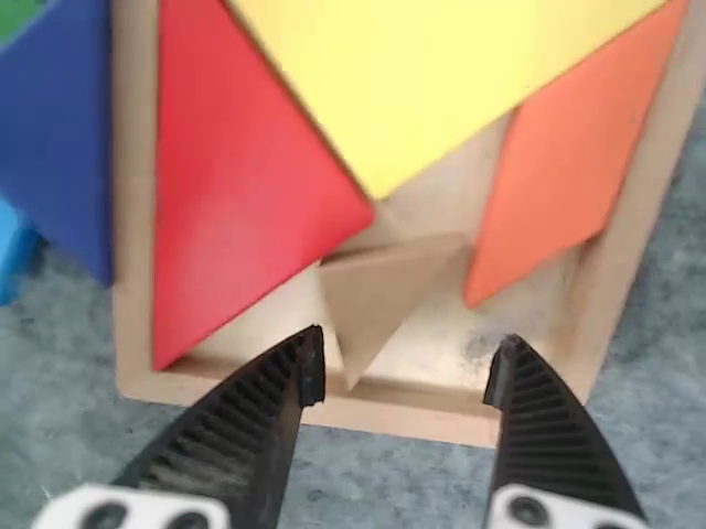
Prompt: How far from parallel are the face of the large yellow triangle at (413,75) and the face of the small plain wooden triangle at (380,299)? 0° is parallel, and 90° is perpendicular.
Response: 4°.

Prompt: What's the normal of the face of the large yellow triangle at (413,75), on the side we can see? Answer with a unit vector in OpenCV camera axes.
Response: [-0.10, 0.35, -0.93]

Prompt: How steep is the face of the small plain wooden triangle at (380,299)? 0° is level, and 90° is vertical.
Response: 2°.

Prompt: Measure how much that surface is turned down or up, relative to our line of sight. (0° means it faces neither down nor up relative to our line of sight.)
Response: 24° down.

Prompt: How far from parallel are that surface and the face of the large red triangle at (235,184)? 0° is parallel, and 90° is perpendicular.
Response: 3°.

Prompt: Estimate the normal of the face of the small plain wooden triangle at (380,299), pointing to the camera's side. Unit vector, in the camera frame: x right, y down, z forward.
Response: [-0.04, 0.34, -0.94]

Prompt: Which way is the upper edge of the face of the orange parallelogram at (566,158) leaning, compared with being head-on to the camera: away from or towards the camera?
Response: Towards.

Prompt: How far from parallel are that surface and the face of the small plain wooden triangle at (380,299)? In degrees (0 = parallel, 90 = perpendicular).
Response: 4°.

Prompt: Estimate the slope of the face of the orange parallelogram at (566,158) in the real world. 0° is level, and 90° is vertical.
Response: 2°.

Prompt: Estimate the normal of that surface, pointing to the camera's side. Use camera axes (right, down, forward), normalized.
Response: [-0.10, 0.34, -0.94]

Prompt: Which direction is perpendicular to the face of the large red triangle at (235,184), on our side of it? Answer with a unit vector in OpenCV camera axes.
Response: [-0.09, 0.35, -0.93]

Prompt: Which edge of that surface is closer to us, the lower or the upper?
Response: Upper.

